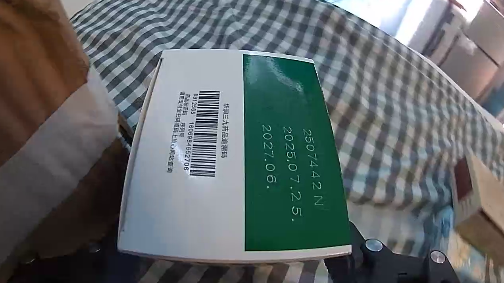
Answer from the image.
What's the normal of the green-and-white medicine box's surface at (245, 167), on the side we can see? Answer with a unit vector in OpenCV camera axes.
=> [0.13, -0.49, -0.86]
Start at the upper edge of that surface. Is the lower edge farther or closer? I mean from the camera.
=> closer
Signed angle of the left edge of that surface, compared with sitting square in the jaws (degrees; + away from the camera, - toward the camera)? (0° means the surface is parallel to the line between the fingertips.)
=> -3
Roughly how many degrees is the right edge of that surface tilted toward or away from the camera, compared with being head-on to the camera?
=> 7° away from the camera
